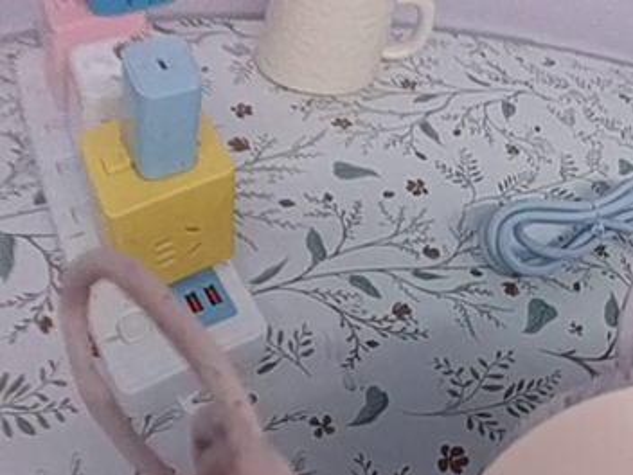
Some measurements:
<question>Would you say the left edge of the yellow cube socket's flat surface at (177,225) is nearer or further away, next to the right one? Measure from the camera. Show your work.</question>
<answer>Normal (right, down, forward): (0.48, 0.69, -0.53)
Result: nearer</answer>
